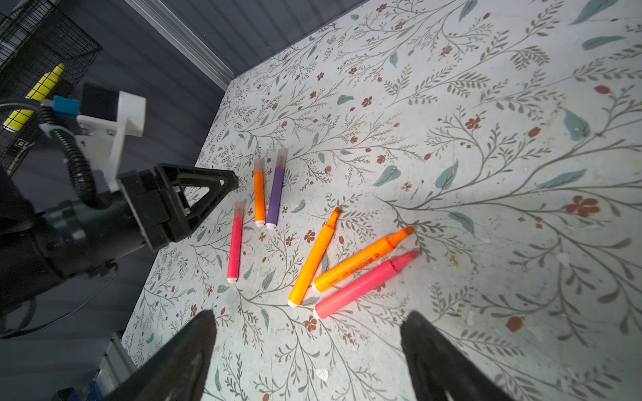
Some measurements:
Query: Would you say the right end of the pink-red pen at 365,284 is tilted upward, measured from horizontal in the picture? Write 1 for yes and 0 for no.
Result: 1
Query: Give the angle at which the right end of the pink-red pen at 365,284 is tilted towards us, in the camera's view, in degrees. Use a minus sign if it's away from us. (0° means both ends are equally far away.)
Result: 17
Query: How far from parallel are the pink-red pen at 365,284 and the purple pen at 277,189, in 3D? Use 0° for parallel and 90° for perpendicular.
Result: 63 degrees
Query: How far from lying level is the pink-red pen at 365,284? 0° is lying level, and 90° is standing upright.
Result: 1 degree
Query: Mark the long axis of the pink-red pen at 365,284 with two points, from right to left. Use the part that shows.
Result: 417,251 and 314,316
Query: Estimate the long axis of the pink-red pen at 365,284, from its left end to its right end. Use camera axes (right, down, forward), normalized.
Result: [0.78, -0.58, -0.25]
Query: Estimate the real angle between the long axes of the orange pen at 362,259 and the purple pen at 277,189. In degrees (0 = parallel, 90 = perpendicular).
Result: 65 degrees
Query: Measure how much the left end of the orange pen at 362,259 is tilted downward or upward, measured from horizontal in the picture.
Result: 31 degrees down
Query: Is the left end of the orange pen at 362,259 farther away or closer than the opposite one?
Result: Farther away
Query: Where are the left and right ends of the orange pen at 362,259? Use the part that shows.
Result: 313,288 and 413,228
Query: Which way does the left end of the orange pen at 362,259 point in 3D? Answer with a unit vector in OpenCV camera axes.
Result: [-0.79, 0.55, 0.27]
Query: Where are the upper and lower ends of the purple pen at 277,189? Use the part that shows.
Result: 282,148 and 271,229
